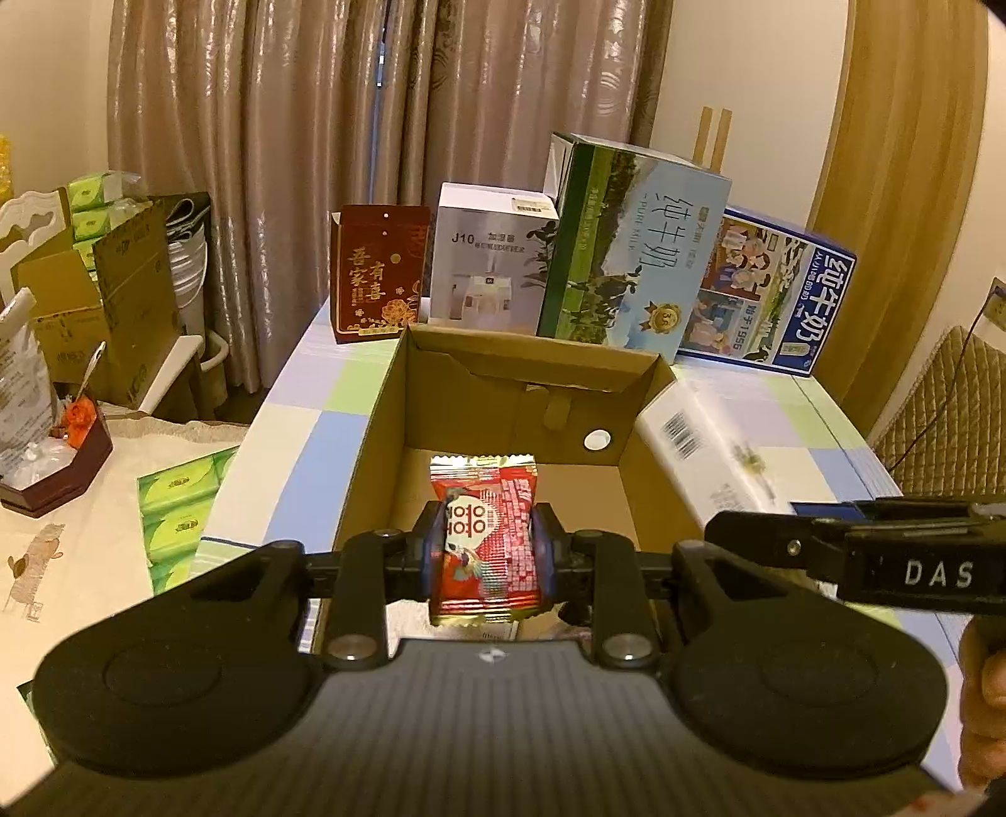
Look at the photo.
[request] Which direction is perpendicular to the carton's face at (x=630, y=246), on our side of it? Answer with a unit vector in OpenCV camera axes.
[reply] x=0.09, y=0.64, z=-0.77
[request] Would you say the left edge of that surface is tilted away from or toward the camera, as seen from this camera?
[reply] toward
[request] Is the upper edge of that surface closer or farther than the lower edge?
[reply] closer
